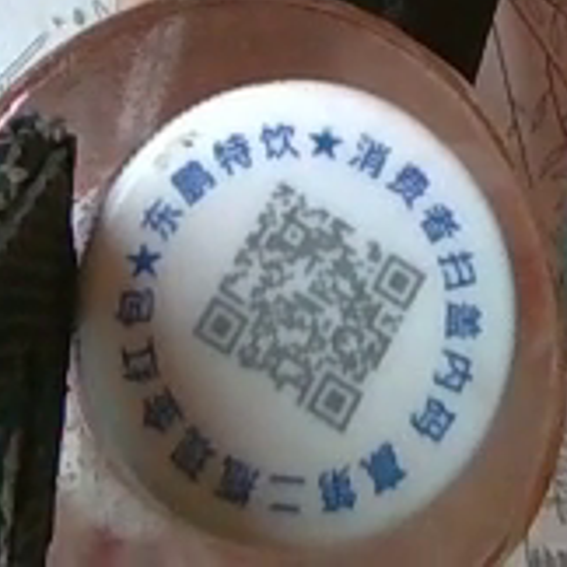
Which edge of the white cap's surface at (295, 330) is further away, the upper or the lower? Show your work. Normal (right, down, forward): x=-0.01, y=0.24, z=-0.97
Result: Lower.
